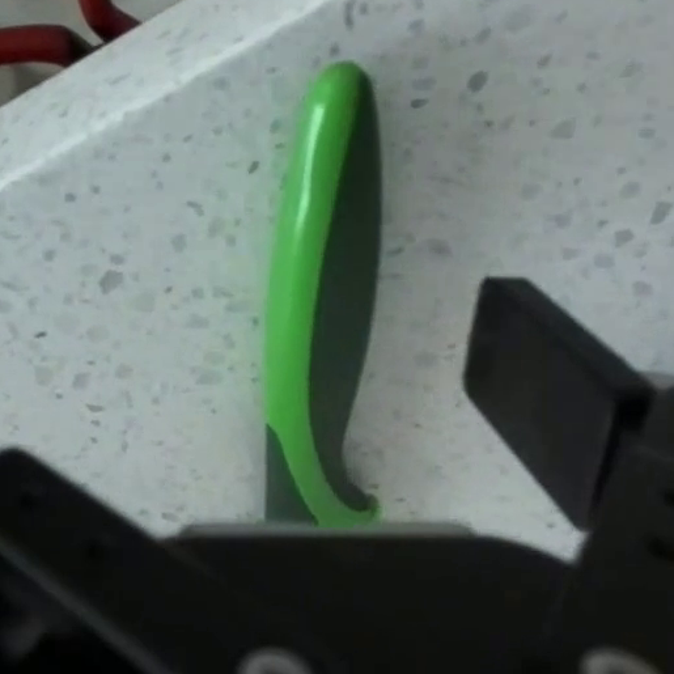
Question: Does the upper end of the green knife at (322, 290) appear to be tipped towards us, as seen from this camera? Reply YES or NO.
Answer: YES

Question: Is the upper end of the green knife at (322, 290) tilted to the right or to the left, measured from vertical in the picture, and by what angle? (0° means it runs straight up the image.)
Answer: 6 degrees right

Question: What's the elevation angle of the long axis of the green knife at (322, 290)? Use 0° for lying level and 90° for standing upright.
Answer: 5 degrees

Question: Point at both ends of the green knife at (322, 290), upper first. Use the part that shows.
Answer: (344, 63) and (299, 523)

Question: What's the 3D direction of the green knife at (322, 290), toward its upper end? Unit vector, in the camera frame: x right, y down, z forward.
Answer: x=0.11, y=-0.87, z=-0.48

